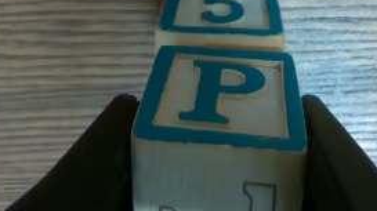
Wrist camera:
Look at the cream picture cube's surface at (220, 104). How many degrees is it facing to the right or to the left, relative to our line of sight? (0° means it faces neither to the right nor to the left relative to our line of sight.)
Right by 4°
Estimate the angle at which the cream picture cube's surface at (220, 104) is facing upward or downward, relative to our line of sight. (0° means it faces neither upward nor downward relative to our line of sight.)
Up by 49°
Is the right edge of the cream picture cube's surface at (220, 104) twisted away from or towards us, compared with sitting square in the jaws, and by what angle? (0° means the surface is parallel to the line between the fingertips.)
Away by 1°
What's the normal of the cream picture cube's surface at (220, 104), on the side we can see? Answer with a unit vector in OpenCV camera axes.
x=0.01, y=-0.75, z=-0.66
